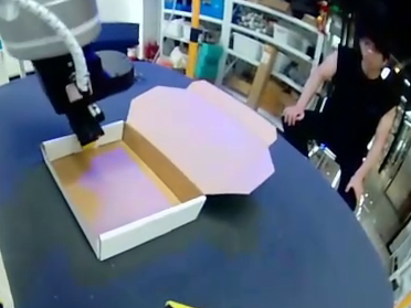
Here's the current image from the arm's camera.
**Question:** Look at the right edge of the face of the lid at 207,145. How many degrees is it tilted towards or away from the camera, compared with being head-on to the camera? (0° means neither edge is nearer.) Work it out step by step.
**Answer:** Normal (right, down, forward): x=0.09, y=-0.69, z=-0.72
Result: 7° away from the camera

